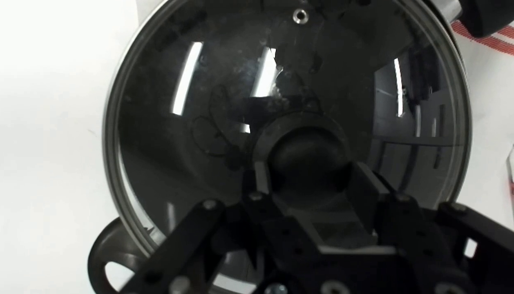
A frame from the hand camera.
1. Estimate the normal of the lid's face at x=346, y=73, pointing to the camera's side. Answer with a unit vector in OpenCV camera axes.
(0.08, 0.23, -0.97)
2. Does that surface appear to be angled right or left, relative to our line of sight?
Right.
